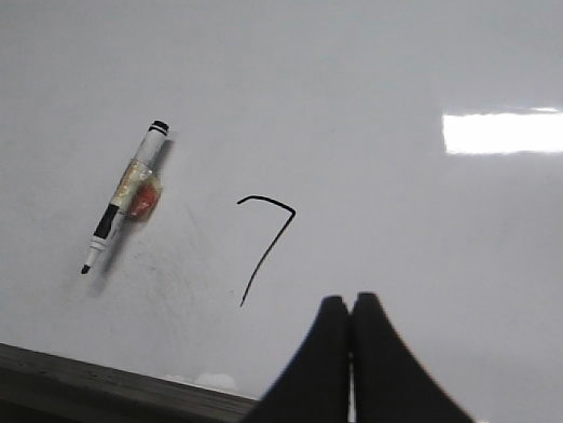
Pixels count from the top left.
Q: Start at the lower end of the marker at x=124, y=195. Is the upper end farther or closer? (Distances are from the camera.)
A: Farther
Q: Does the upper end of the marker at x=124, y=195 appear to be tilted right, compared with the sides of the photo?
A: Yep
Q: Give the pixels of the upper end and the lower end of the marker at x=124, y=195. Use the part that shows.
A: x=162, y=122 and x=83, y=273
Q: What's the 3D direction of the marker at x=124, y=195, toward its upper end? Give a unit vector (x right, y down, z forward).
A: x=0.37, y=-0.90, z=0.23
